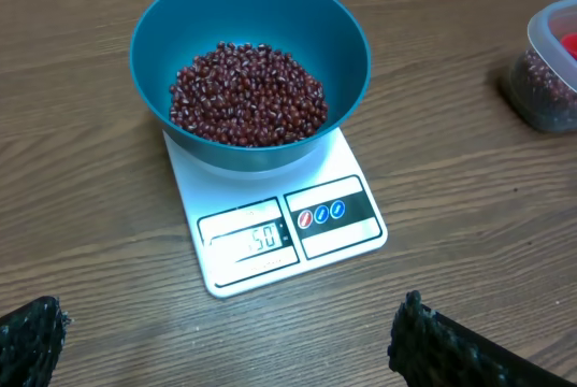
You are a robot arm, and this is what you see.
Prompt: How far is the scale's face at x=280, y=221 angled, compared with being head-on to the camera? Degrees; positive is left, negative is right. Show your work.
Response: Normal (right, down, forward): (0.21, -0.32, -0.92)
Result: -11

